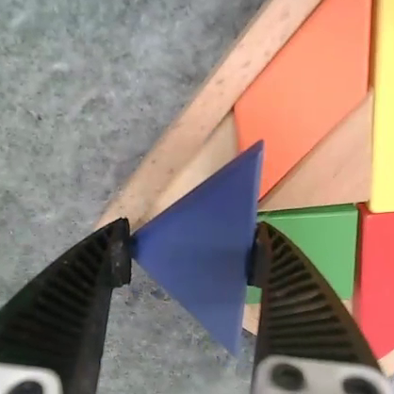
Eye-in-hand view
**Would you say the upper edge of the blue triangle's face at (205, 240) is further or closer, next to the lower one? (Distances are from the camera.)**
Closer.

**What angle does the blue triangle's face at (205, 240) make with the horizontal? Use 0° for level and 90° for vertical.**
13 deg.

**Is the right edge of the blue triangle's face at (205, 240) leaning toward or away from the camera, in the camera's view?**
Toward.

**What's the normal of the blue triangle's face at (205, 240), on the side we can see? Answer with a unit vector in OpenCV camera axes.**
(-0.14, 0.45, -0.88)

